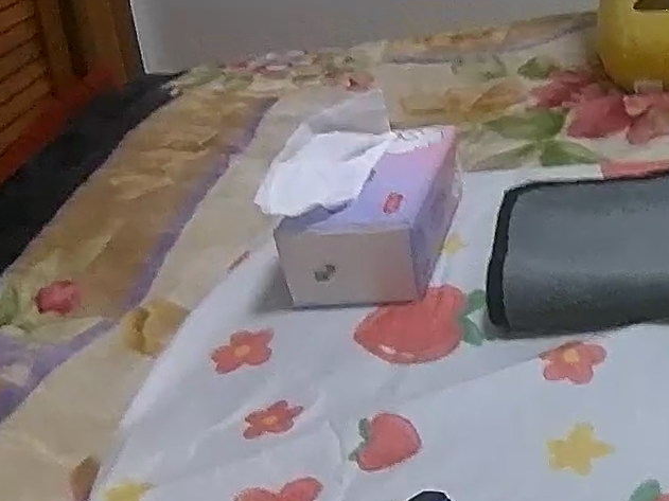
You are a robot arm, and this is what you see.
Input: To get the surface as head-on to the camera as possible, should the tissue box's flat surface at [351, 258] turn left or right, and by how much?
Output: turn it 19° right
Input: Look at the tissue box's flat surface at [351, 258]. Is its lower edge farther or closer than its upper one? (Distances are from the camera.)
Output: farther
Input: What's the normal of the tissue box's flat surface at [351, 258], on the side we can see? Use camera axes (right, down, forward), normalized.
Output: [-0.30, 0.46, -0.83]
